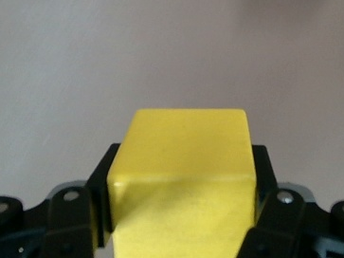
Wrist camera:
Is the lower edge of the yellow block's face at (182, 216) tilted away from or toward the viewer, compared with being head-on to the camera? Away
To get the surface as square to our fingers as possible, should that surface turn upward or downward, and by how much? Turn it up by 7 degrees
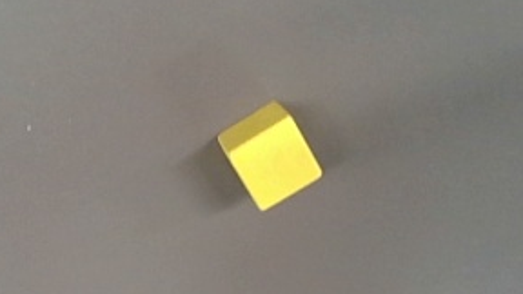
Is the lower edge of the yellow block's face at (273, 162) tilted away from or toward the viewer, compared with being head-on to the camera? Away
